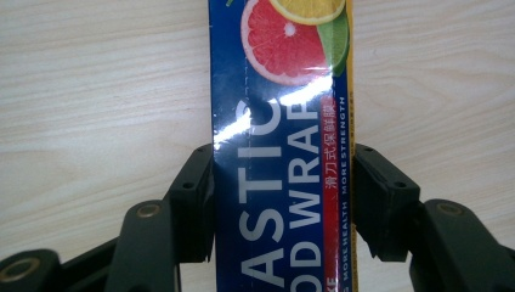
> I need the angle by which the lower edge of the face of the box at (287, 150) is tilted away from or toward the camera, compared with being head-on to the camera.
0°
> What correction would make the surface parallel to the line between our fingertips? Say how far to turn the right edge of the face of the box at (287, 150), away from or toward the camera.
Turn it 1° away from the camera
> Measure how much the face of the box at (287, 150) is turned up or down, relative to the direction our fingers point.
19° up
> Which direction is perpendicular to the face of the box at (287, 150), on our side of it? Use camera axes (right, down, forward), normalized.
[-0.02, -0.02, -1.00]
